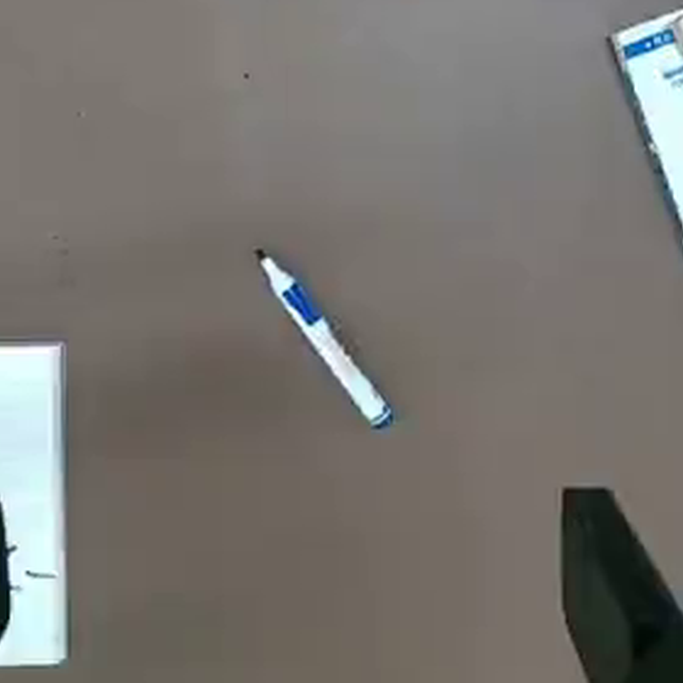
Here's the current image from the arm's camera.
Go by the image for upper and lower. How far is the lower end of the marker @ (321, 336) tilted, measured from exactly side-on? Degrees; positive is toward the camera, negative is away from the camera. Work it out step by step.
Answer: Ends: lower (386, 426); upper (258, 249)
Axis, upper to lower (right, down, forward): (0.58, 0.80, 0.17)
Result: -9
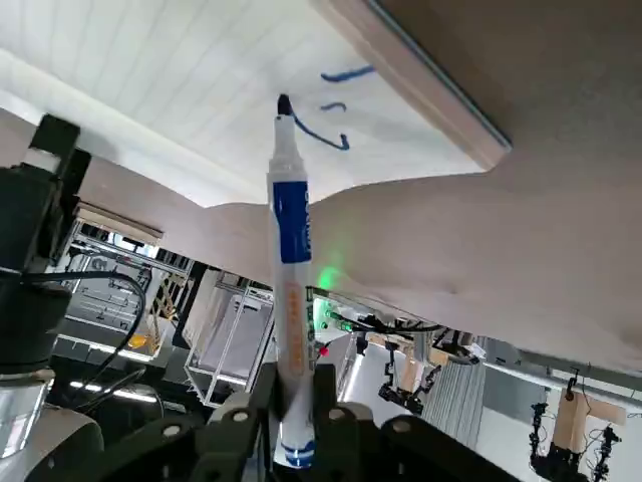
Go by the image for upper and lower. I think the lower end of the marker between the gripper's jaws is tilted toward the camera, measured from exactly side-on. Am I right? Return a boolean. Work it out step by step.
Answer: Ends: lower (302, 467); upper (283, 94)
Axis, upper to lower (right, down, forward): (0.04, 0.99, 0.16)
Result: False
